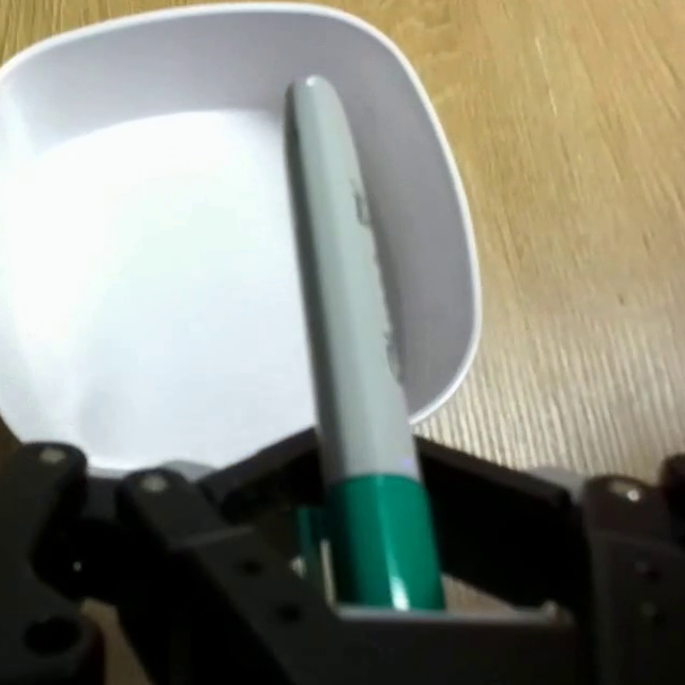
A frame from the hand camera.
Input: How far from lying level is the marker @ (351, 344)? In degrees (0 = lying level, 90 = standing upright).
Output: 13°
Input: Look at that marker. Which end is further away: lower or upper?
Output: upper
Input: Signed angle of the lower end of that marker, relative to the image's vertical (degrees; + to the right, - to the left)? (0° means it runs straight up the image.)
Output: 8
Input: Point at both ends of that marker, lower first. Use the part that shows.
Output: (388, 613) and (315, 75)
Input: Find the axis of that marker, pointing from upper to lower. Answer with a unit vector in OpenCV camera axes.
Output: (0.11, 0.85, -0.51)
